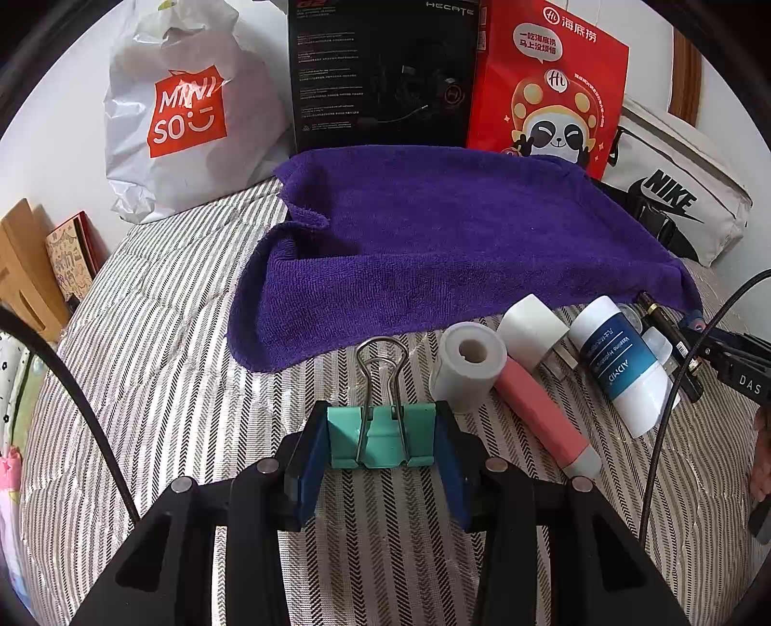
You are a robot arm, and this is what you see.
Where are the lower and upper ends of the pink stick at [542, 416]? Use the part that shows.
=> [582, 466] and [499, 367]
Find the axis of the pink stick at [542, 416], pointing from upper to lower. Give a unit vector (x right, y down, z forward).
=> (0.51, 0.63, -0.58)
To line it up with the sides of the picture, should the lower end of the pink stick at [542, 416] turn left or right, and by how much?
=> turn it 40 deg left
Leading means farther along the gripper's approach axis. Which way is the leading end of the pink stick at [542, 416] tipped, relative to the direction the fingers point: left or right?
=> left
